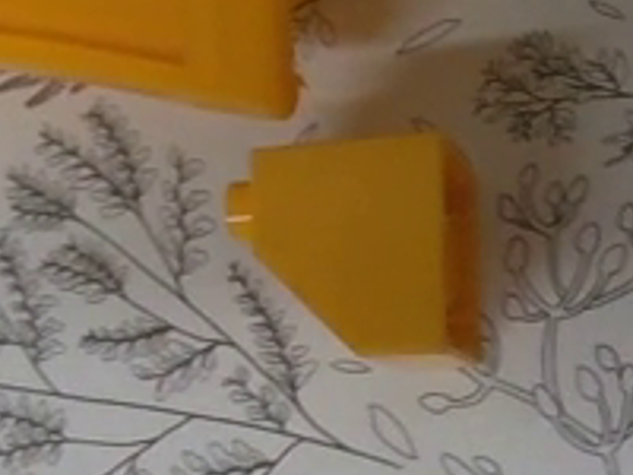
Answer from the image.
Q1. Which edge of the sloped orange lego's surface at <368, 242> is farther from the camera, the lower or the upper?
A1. the upper edge

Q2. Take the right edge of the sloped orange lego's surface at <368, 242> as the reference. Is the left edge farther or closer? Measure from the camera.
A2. farther

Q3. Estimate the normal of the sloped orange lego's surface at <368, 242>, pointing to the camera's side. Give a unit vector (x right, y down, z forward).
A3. (-0.26, -0.15, -0.95)

